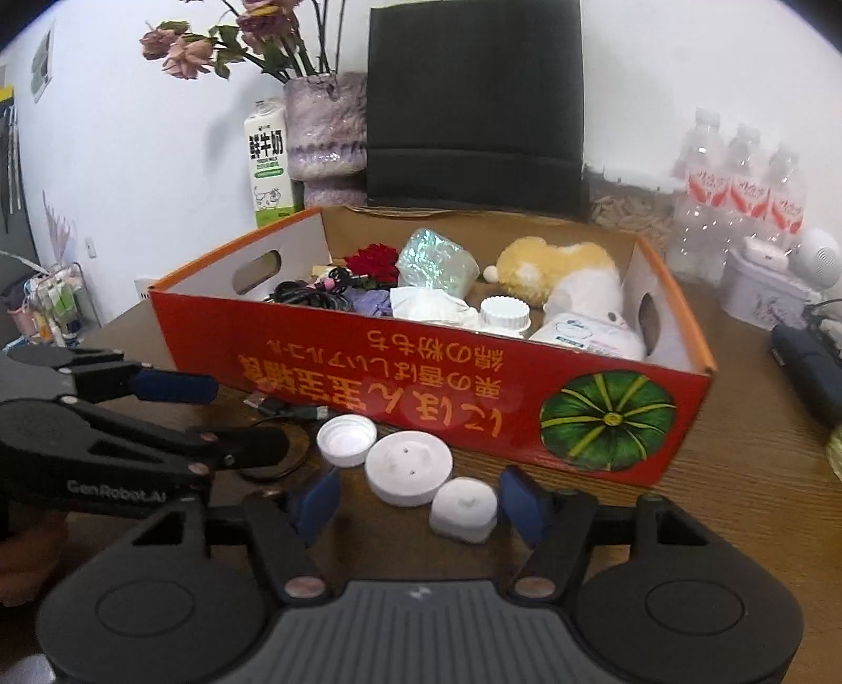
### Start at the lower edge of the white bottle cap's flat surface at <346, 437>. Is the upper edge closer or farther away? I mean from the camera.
farther away

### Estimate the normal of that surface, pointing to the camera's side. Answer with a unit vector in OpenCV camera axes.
[-0.07, -0.79, -0.61]

